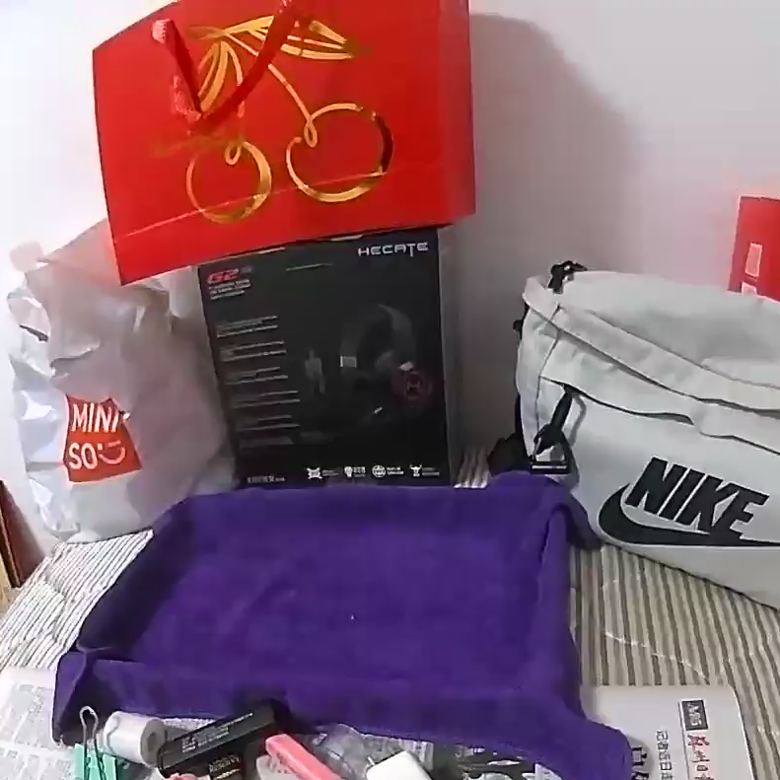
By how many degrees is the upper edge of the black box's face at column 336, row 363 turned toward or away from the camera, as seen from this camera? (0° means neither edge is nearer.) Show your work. Normal (right, down, forward): [-0.23, 0.34, -0.91]
Result: Toward the camera by 18°
